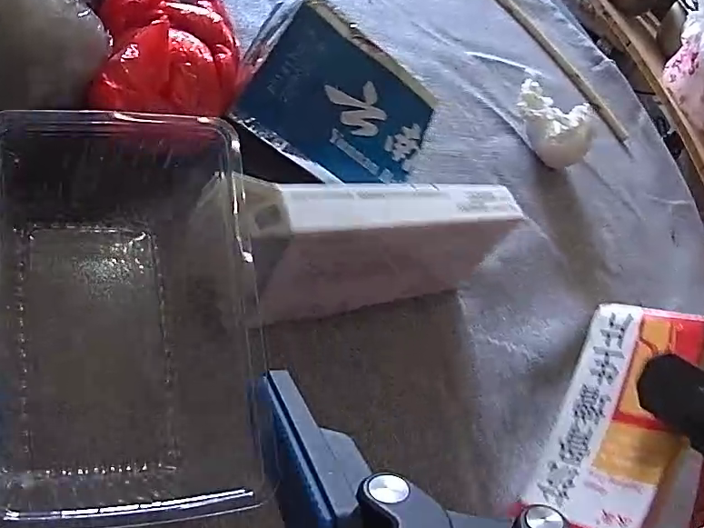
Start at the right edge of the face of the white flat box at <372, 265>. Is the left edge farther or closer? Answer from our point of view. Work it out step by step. Normal (right, down, forward): x=0.42, y=0.79, z=-0.44
Result: closer
